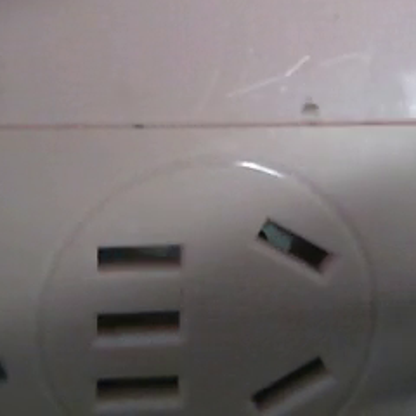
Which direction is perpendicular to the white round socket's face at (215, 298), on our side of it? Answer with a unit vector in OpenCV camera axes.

(0.11, 0.43, -0.89)

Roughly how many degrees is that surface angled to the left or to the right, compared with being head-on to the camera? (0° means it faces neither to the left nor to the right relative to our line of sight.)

8 degrees right

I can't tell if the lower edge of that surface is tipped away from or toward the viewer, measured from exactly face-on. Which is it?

away

